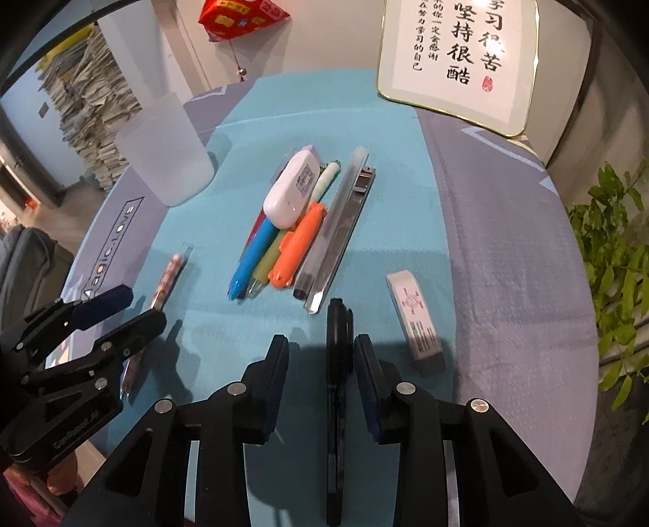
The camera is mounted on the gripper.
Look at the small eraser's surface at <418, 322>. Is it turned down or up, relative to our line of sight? up
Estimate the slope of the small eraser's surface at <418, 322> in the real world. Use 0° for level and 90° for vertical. 3 degrees
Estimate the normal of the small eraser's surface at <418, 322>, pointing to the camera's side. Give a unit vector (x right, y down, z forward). x=-0.18, y=-0.48, z=-0.86
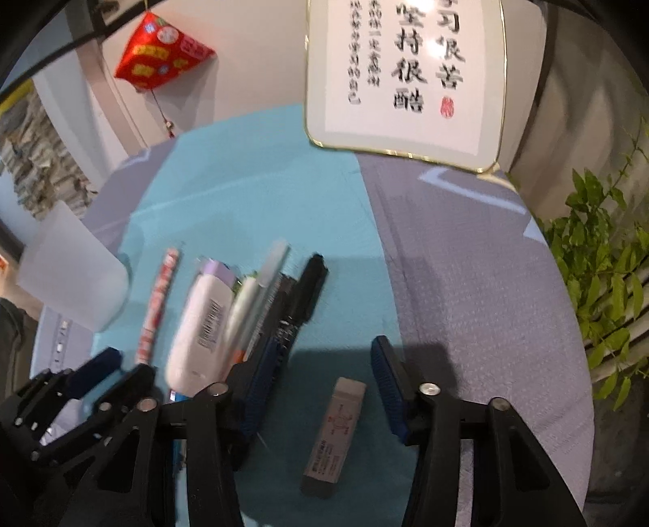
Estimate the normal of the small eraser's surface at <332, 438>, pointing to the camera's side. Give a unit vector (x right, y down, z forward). x=-0.09, y=-0.56, z=-0.82
